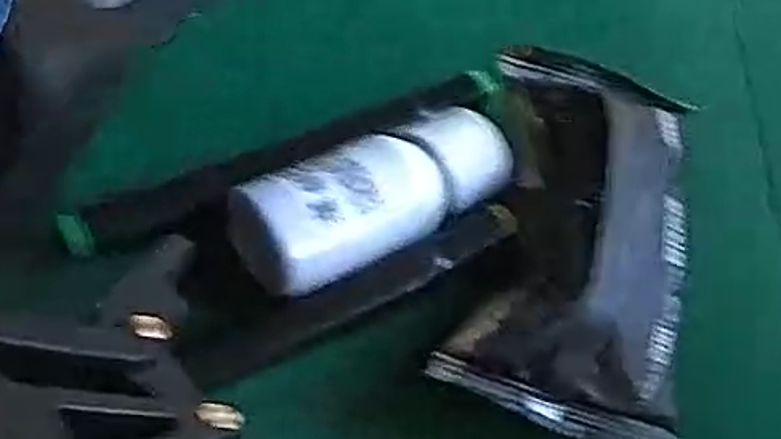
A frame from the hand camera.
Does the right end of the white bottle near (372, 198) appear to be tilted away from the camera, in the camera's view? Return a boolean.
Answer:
True
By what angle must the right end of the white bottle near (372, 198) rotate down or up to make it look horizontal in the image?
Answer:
Turn it down by 25 degrees.
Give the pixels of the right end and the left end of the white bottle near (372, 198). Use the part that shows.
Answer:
(502, 132) and (240, 257)
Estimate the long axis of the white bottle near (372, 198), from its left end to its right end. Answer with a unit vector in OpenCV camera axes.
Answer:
[0.78, -0.42, 0.47]
